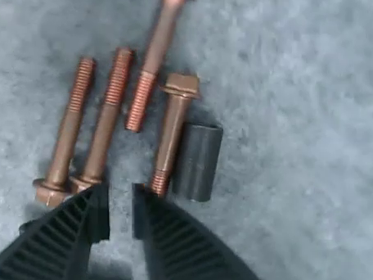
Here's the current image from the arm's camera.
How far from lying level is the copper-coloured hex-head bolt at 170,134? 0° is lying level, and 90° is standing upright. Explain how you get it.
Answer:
Ends: lower 155,194; upper 185,74
Axis, upper to lower (right, down, forward): (-0.24, 0.95, 0.20)
Up: (-0.04, 0.10, -0.99)
Result: 5 degrees
